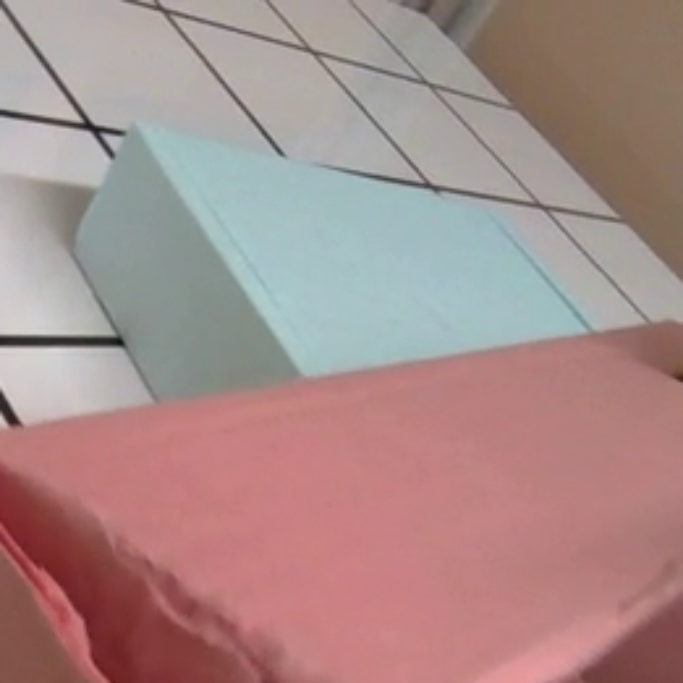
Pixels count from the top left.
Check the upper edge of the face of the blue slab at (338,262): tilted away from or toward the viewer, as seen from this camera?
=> away from the viewer
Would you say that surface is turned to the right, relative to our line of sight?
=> yes
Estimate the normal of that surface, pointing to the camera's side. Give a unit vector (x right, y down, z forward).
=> [0.57, -0.71, -0.42]
